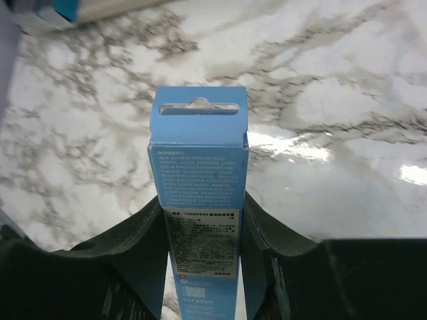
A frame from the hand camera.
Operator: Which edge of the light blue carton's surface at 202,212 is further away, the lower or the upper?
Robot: the lower edge
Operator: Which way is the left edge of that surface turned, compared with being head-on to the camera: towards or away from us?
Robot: away from us
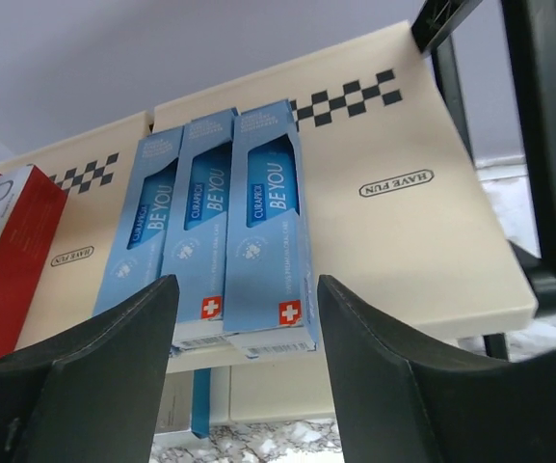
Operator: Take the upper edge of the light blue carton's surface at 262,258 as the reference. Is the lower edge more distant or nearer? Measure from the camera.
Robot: nearer
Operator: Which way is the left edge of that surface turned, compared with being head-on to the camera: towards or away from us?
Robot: away from us
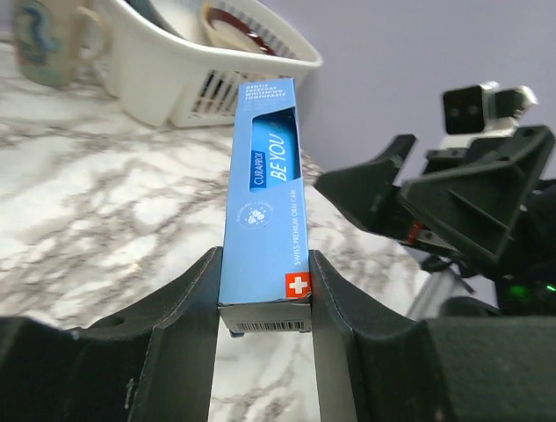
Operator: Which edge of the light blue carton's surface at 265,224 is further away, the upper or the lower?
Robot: the upper edge
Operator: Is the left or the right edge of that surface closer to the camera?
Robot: the right edge
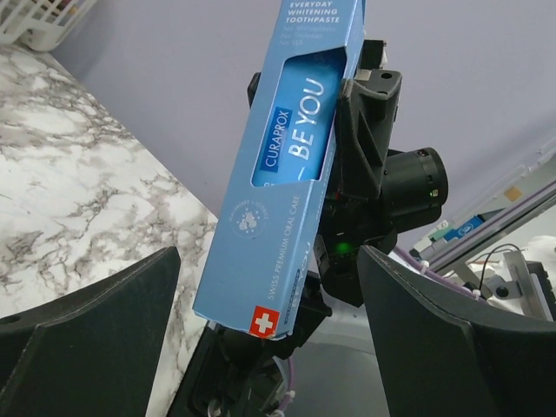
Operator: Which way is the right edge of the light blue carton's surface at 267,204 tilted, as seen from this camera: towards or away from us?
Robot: towards us
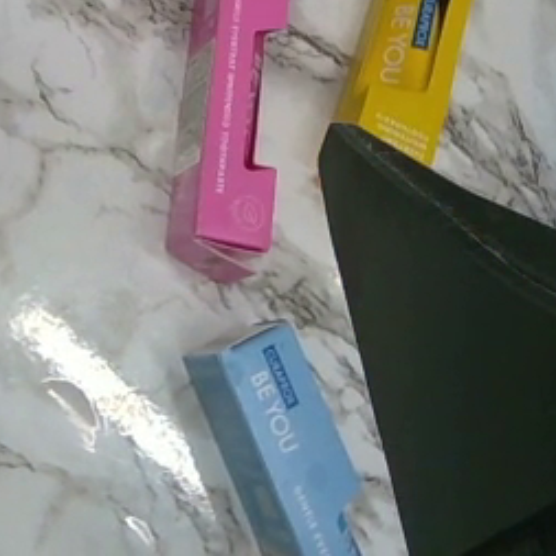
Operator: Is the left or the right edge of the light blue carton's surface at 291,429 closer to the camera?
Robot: the left edge
